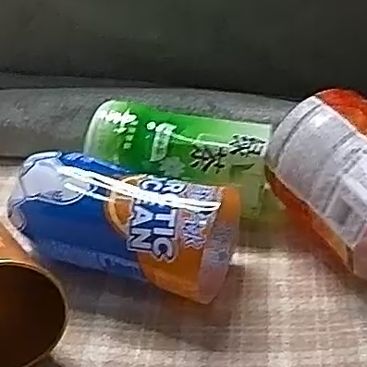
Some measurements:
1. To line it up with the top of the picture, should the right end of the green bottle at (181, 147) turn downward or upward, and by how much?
turn it upward by 13°
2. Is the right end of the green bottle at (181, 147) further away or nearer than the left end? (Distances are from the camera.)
nearer
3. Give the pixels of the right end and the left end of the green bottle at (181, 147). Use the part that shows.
(275, 167) and (88, 125)
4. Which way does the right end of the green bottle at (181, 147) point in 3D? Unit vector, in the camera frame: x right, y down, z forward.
[0.96, 0.23, -0.18]
